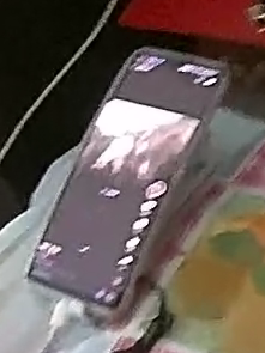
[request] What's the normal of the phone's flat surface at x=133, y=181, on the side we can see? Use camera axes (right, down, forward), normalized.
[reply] [-0.35, -0.51, -0.79]
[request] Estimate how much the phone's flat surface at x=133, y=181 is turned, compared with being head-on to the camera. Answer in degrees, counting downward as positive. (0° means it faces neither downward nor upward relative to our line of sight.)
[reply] -32
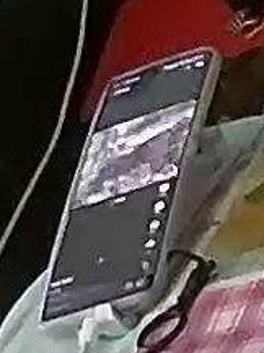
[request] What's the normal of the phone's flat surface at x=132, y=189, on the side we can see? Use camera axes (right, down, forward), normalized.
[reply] [-0.54, -0.58, -0.61]
